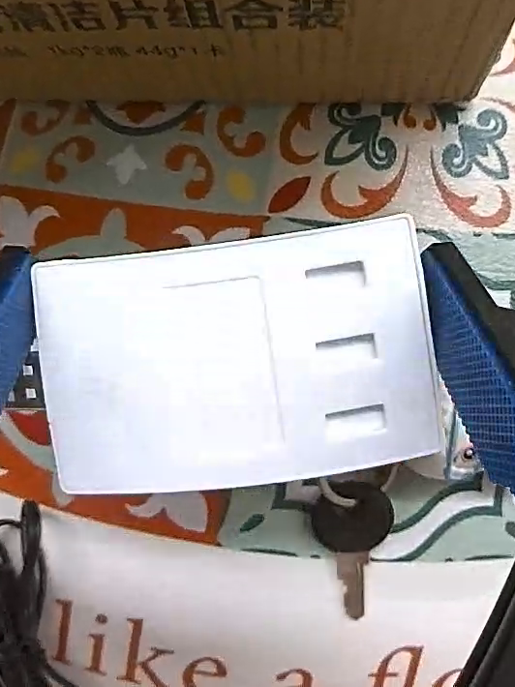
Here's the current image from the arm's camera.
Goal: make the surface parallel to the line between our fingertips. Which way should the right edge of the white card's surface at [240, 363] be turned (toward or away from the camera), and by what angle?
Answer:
Turn it away from the camera by 4°
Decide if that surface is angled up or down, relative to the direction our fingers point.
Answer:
Up
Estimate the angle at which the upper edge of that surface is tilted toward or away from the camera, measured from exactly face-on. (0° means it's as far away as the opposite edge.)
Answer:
Toward the camera by 7°
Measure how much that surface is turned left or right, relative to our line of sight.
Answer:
Left by 2°
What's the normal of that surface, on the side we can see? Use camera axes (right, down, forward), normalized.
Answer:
(-0.01, 0.08, -1.00)
